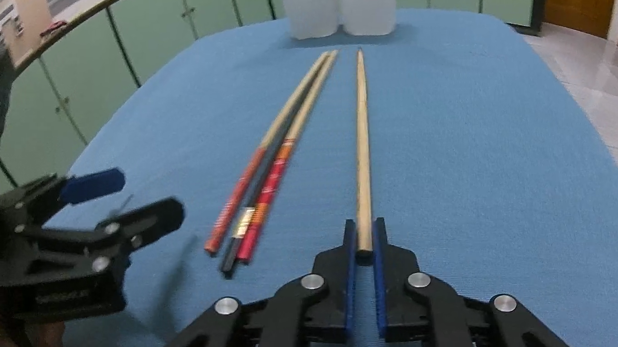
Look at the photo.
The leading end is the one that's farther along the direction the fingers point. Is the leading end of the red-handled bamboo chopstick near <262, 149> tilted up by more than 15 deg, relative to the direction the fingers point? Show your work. Ends: upper <326, 50>; lower <208, 253>
Axis, lower to upper (right, down, forward): (0.30, -0.74, 0.60)
Fingers: (0.19, -0.32, 0.93)
Result: Yep
